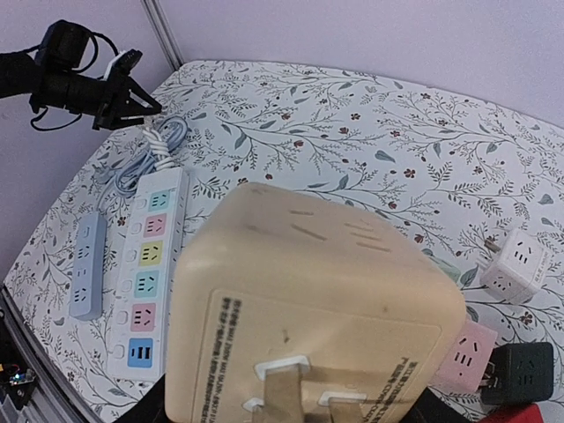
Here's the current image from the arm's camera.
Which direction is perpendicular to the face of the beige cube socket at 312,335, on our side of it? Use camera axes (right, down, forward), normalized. (0.04, 0.25, -0.97)
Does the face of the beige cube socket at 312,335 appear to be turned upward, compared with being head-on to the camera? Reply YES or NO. NO
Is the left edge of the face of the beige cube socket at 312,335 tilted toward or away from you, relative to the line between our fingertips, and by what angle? toward me by 3 degrees
